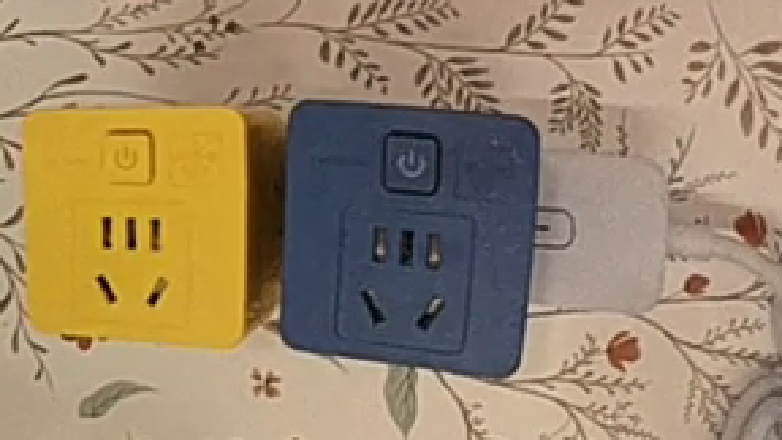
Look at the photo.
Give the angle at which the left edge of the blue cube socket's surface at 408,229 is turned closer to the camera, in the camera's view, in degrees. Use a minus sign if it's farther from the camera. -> -4
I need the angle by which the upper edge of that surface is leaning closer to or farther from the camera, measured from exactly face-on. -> Closer by 5°.
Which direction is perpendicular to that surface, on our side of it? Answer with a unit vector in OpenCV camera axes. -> (-0.09, 0.07, -0.99)
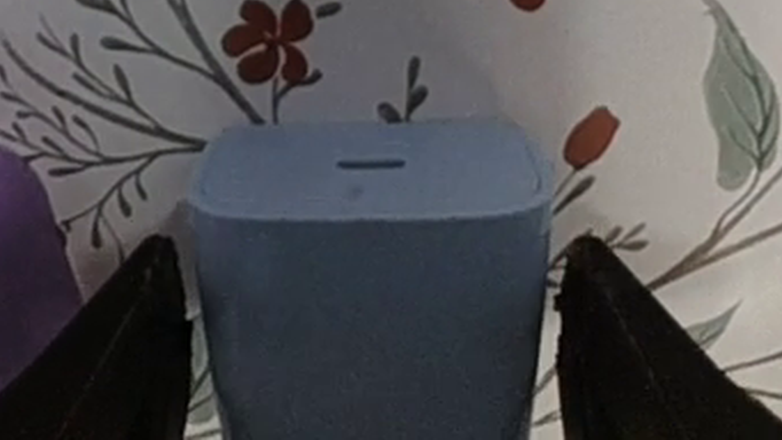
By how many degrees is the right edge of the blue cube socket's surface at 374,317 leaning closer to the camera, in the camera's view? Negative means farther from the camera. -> 1
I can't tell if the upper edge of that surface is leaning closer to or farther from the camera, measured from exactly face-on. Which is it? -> Closer.
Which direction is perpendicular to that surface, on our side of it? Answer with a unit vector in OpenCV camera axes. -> (0.01, 0.43, -0.90)
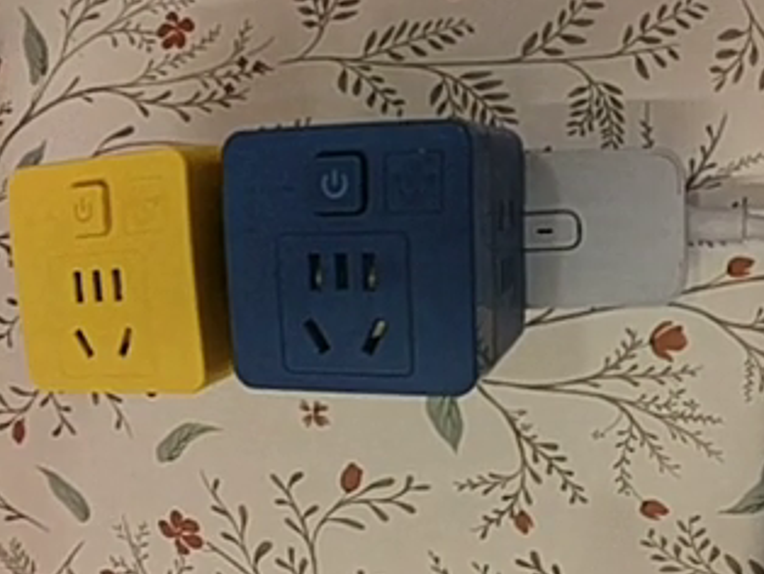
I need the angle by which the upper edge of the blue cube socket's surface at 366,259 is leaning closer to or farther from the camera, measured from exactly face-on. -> Closer by 6°.
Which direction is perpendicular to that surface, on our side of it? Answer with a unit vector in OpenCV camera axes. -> (-0.32, 0.14, -0.94)
